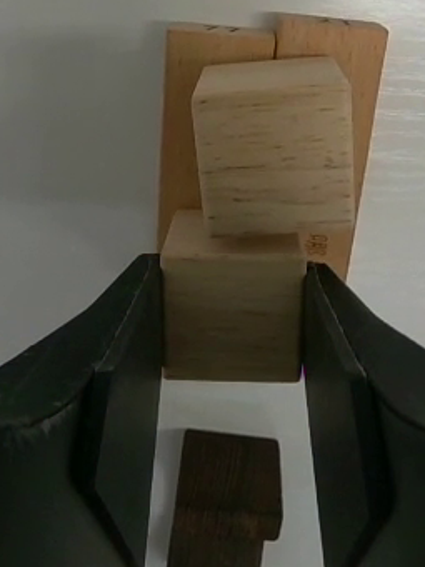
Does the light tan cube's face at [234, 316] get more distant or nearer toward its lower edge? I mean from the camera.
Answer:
More distant.
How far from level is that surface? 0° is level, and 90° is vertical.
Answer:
4°.
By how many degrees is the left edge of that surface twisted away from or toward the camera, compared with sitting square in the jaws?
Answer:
Away from the camera by 2°.
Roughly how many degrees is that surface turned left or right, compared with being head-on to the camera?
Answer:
Left by 3°.
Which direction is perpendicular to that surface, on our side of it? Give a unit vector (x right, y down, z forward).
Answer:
[-0.07, 0.43, -0.90]
